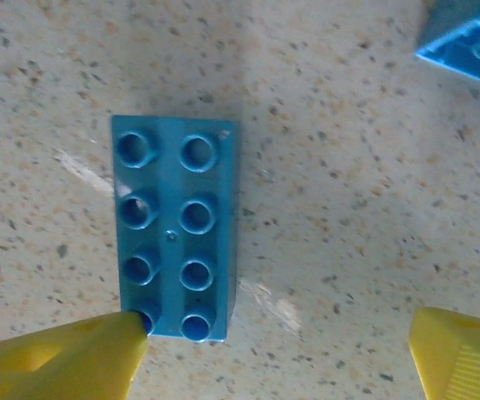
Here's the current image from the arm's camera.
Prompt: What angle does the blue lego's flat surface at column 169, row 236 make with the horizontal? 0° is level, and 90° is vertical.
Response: 2°

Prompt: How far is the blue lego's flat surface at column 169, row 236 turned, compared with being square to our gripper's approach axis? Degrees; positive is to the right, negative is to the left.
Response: 0

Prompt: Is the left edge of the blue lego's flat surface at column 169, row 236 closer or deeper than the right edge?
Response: deeper

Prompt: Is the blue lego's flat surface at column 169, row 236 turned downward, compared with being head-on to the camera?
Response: yes

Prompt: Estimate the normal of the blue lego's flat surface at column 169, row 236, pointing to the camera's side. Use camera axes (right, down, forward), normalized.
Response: (-0.09, 0.21, -0.97)

